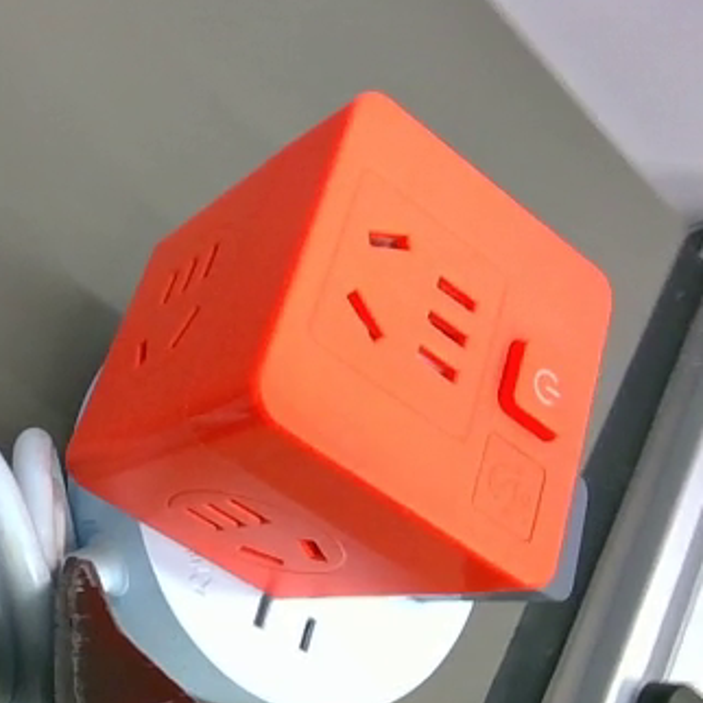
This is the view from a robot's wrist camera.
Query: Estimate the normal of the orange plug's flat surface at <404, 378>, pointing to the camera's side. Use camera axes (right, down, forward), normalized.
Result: [0.65, -0.24, -0.72]
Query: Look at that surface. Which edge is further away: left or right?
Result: Right
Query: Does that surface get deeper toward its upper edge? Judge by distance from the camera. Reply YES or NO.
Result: YES
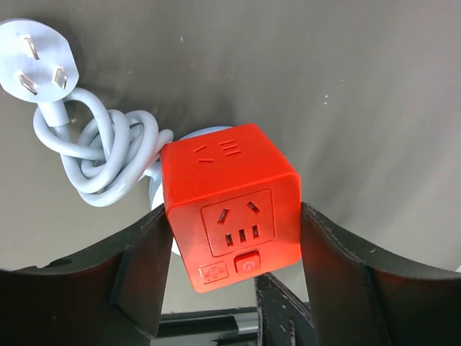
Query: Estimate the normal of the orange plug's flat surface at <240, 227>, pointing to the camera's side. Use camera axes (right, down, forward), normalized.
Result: [0.23, 0.44, -0.87]
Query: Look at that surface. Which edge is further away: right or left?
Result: Right
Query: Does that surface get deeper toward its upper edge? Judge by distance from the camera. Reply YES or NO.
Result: NO
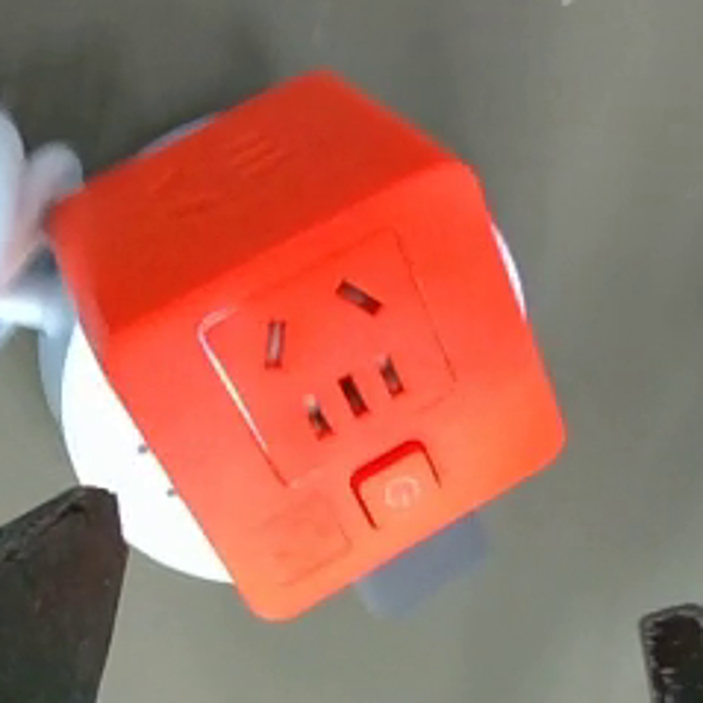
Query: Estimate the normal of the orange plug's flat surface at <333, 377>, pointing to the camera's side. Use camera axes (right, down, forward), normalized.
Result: [0.33, 0.41, -0.85]
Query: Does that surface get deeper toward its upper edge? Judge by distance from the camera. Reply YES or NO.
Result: NO
